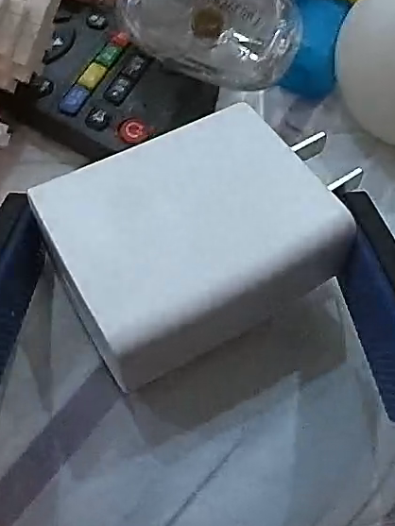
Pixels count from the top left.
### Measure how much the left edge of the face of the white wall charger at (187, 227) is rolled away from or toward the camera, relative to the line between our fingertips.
away by 1 degree

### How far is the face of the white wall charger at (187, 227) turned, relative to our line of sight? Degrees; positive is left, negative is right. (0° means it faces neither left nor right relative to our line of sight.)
0

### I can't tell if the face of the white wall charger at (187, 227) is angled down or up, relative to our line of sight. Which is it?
up

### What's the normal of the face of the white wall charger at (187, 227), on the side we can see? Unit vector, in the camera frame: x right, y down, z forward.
(0.02, -0.44, -0.90)

